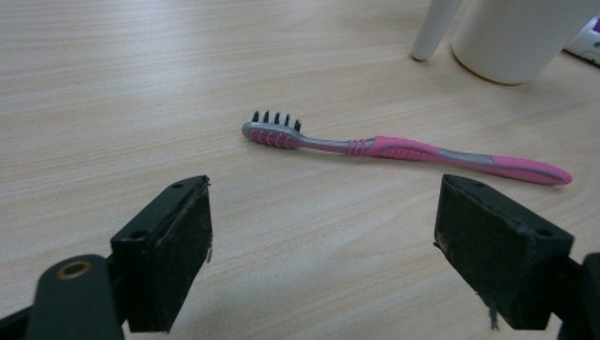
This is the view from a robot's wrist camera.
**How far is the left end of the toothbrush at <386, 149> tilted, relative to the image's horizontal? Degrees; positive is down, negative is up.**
-8

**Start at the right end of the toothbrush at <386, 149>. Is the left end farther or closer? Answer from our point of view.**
Closer

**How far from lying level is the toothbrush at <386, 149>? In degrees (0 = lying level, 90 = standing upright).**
0°

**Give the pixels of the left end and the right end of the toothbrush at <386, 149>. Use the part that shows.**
<242, 130> and <572, 174>

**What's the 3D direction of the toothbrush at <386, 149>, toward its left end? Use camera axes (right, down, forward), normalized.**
[-0.99, -0.12, -0.09]

